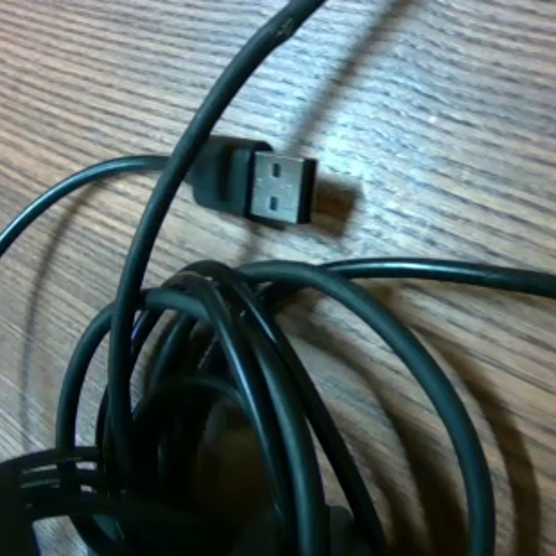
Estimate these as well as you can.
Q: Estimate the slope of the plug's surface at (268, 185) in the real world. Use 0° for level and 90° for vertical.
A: 14 deg
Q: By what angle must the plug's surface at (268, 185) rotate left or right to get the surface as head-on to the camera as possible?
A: Turn it 35 deg right
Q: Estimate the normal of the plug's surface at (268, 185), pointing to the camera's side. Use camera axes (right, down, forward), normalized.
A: [-0.56, 0.14, -0.82]
